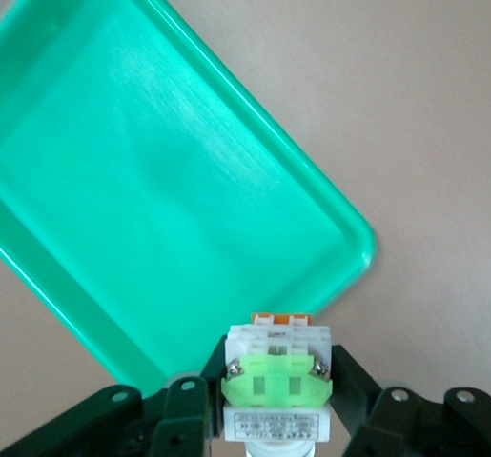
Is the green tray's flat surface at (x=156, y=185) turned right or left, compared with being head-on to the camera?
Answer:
left
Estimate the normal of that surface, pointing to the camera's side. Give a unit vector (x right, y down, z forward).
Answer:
[-0.26, 0.13, -0.96]
